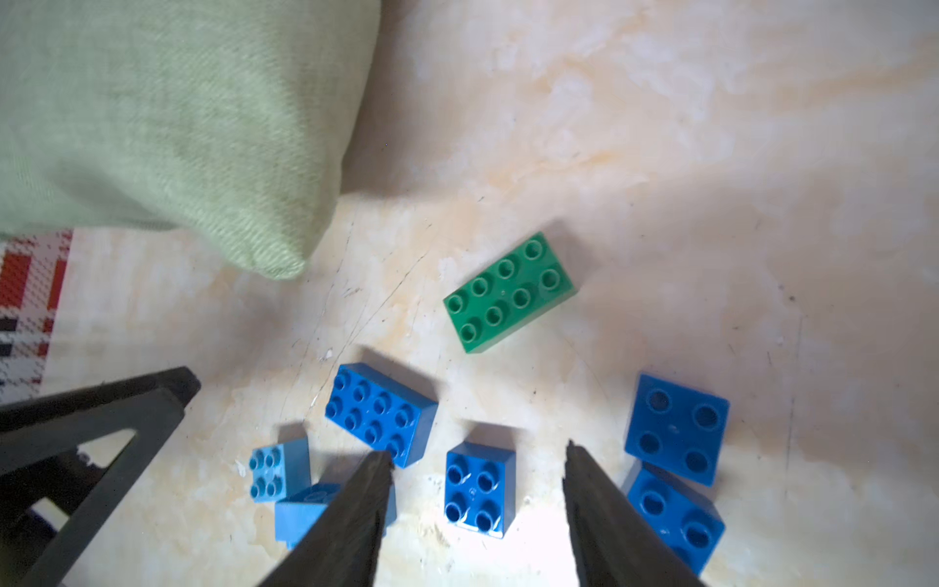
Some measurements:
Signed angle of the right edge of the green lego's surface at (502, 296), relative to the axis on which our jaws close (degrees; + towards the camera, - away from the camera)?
24
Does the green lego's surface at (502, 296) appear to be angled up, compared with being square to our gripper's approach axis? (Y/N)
Y
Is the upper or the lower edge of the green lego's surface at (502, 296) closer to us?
The lower edge.
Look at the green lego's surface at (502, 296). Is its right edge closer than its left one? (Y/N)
Y
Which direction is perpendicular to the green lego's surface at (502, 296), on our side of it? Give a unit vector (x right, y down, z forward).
(-0.41, -0.17, -0.90)
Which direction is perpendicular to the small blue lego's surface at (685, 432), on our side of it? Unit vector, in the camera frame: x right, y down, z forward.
(-0.52, -0.19, -0.83)
